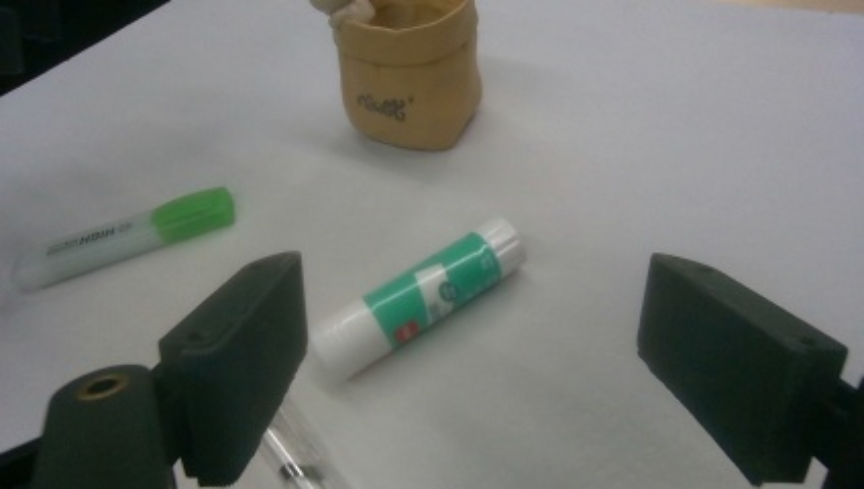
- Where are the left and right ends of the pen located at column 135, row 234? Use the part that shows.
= column 10, row 275 and column 233, row 202
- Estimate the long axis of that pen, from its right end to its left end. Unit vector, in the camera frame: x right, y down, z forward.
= x=-0.94, y=0.33, z=-0.10
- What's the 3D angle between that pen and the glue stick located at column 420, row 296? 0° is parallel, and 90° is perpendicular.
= 14°.
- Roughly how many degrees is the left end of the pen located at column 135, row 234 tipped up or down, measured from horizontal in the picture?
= 18° down.
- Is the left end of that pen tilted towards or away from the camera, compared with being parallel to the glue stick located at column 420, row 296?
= Away.
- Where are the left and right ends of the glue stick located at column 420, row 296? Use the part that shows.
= column 317, row 359 and column 518, row 235
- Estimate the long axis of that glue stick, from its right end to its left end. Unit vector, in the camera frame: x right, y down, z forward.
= x=-0.84, y=0.49, z=-0.24
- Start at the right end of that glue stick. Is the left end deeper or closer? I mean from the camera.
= Closer.
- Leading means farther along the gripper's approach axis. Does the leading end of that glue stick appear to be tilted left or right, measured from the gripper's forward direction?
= Right.
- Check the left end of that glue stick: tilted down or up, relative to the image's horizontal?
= Down.
